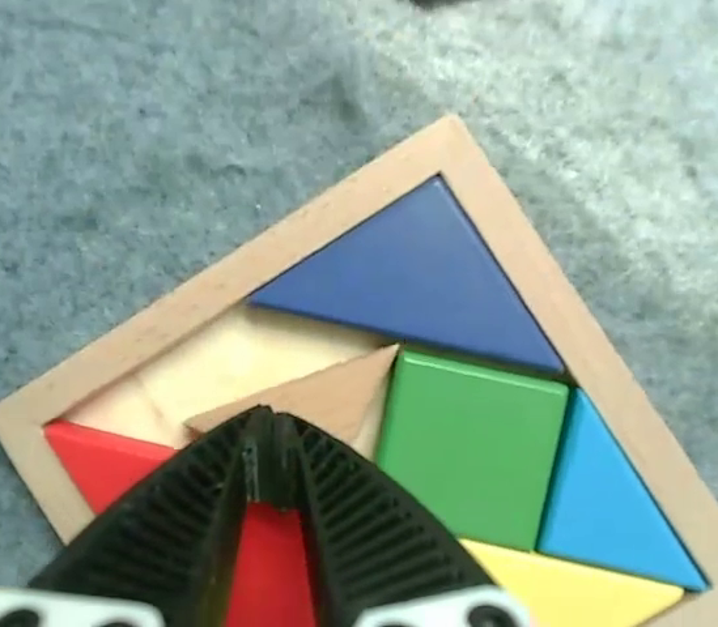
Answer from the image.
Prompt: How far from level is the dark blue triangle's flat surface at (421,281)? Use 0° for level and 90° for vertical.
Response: 2°.

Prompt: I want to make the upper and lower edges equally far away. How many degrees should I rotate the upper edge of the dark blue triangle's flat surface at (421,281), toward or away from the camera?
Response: Turn it 4° toward the camera.

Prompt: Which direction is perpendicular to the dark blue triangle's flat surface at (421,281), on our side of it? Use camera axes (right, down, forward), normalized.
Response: (-0.01, -0.01, -1.00)

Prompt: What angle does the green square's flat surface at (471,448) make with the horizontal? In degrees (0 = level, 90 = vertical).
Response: 1°.

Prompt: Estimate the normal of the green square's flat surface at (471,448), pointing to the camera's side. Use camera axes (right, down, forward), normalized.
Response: (0.01, 0.00, -1.00)

